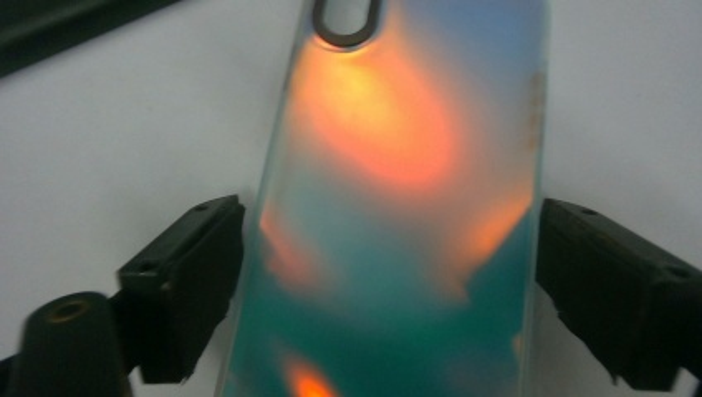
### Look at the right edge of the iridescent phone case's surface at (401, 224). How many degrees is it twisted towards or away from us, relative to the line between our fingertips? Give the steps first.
Normal (right, down, forward): [0.00, -0.20, -0.98]
Line between the fingertips: [1.00, 0.01, 0.01]
Result: 1 degree towards us

